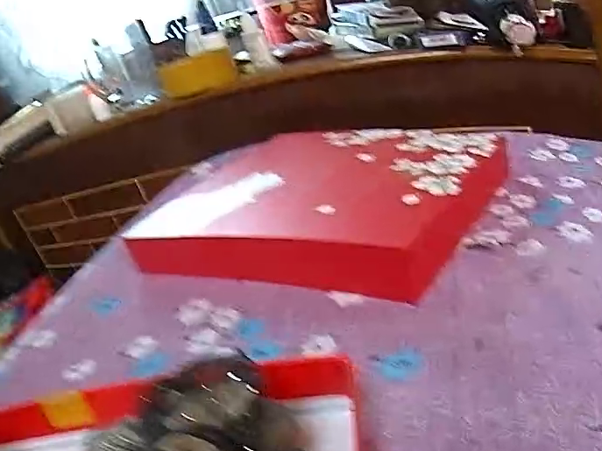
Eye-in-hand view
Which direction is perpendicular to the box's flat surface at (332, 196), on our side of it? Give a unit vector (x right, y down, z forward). x=-0.24, y=-0.89, z=-0.39
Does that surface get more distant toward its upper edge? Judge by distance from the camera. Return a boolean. True
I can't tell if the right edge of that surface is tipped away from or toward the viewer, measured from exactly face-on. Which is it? Toward.
